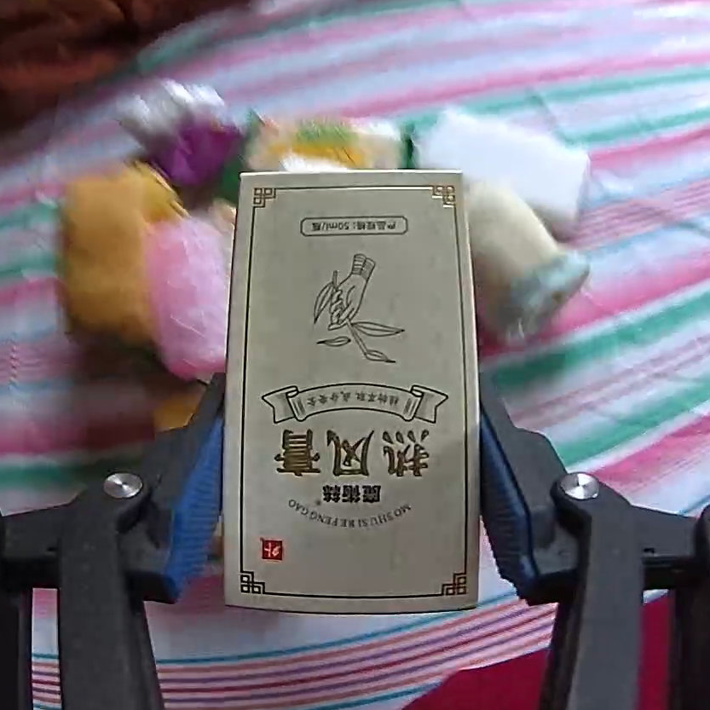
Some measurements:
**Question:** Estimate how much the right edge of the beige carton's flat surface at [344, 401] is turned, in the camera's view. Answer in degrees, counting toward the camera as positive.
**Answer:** 3

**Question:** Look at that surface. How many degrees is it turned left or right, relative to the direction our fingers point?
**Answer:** Left by 3°

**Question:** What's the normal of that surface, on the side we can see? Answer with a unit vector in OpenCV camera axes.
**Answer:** (-0.03, -0.09, -1.00)

